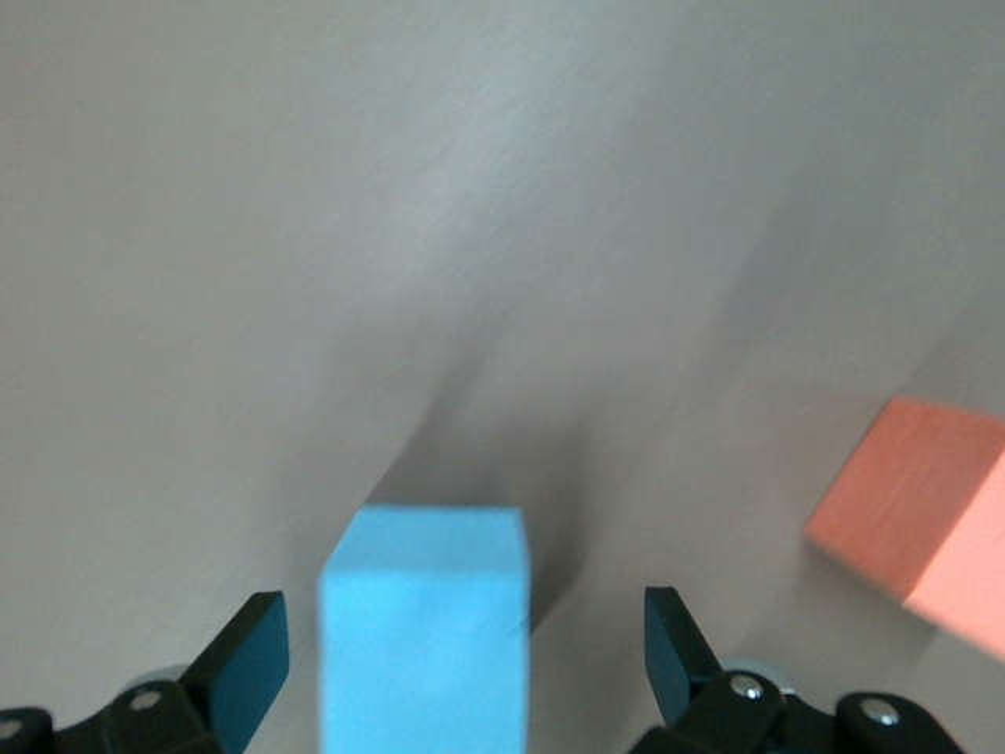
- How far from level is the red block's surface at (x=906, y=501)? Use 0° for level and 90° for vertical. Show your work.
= Normal (right, down, forward): [-0.86, -0.51, -0.10]
Up: [0.04, 0.11, -0.99]
Result: 89°
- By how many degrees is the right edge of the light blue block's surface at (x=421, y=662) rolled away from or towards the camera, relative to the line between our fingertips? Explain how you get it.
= Normal (right, down, forward): [0.02, 0.09, -1.00]
Line between the fingertips: [1.00, -0.01, 0.00]
Result: 1° away
